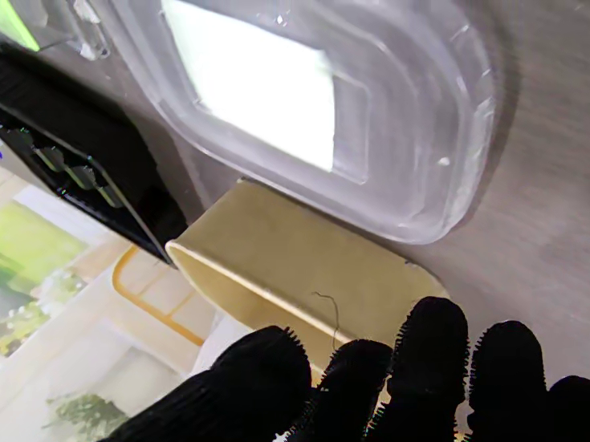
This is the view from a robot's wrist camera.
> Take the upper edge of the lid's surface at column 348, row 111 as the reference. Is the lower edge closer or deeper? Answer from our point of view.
Deeper.
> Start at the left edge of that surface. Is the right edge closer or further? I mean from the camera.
Closer.
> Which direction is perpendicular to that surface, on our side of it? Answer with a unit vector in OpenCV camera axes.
[-0.55, 0.73, -0.41]
